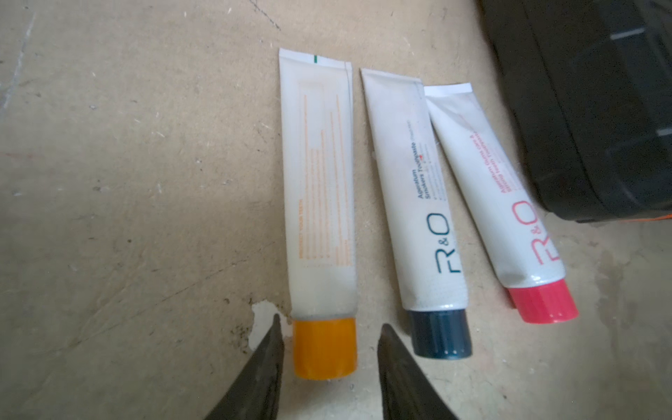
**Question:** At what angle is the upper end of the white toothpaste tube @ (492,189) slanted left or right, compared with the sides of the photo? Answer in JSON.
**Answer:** {"direction": "left", "degrees": 26}

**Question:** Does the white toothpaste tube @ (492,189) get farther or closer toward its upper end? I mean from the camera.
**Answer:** Farther.

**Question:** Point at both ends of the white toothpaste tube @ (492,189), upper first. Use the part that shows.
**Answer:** (438,78) and (557,322)

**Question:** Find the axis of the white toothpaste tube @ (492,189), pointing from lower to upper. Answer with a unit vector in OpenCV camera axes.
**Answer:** [-0.22, -0.91, 0.35]

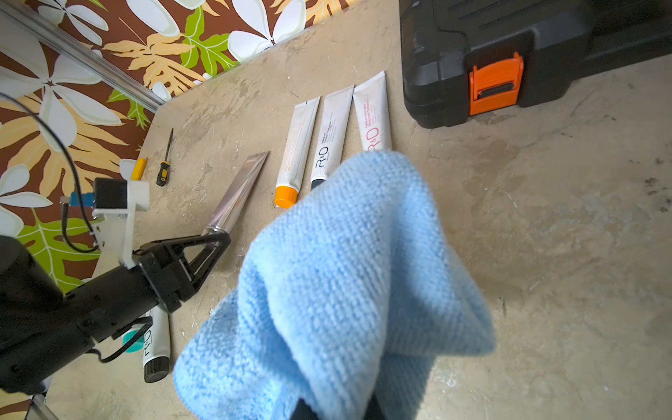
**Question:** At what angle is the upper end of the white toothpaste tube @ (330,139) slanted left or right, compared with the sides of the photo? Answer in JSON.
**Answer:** {"direction": "right", "degrees": 12}

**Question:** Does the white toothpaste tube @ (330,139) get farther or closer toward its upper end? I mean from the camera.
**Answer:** Farther.

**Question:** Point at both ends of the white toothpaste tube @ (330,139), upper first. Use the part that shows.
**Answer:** (342,81) and (319,191)

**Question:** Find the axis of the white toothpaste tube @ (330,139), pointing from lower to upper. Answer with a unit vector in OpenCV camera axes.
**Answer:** [0.16, -0.87, 0.46]

